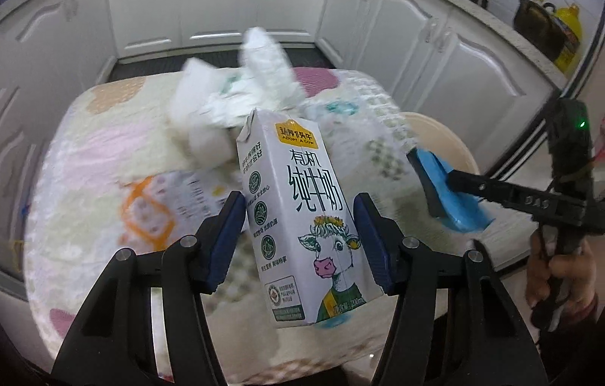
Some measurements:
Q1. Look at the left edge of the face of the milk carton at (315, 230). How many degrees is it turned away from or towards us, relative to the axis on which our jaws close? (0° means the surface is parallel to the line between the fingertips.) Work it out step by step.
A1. Normal (right, down, forward): [0.48, -0.45, -0.75]
Line between the fingertips: [1.00, 0.00, 0.02]
Result: towards us by 27°

